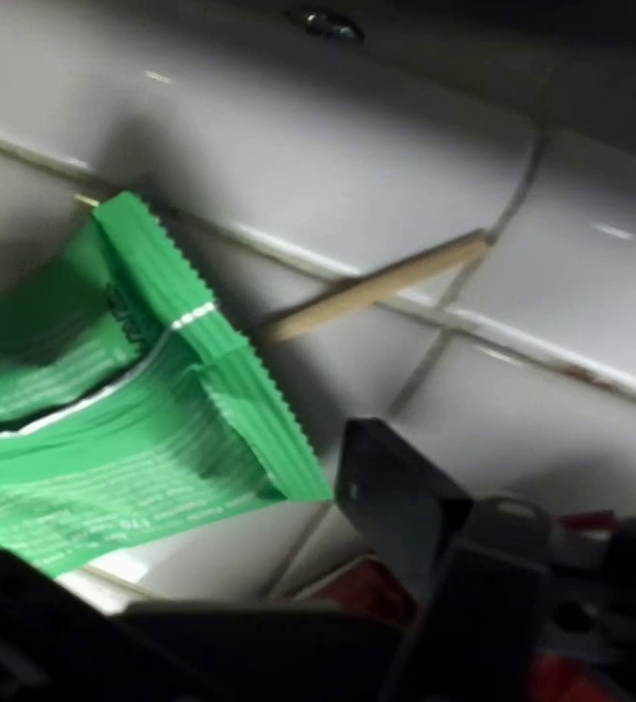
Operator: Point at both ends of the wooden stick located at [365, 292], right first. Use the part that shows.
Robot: [486, 237] and [259, 340]
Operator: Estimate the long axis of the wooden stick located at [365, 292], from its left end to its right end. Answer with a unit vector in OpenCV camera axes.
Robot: (0.90, -0.42, -0.12)
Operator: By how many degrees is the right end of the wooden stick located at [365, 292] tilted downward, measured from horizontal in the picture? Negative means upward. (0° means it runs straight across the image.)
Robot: -24
